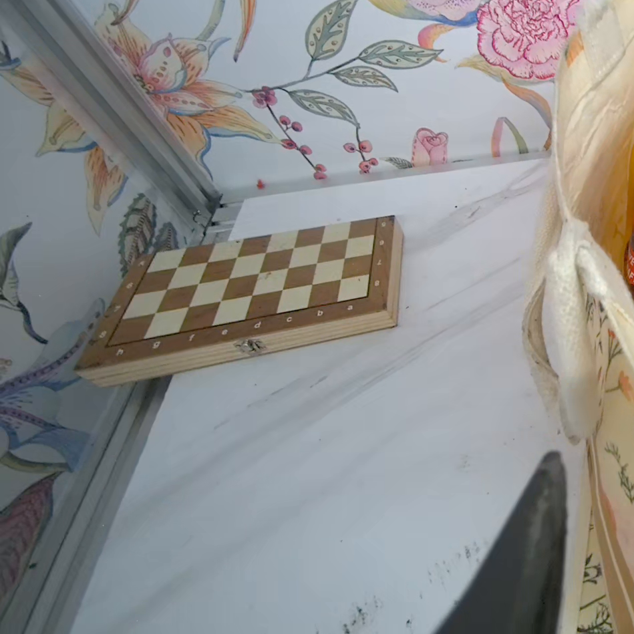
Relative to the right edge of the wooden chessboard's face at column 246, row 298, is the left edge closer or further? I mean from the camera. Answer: further
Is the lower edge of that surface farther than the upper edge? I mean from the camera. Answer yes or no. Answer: no
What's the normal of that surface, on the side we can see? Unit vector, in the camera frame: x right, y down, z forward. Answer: (-0.40, -0.56, -0.73)
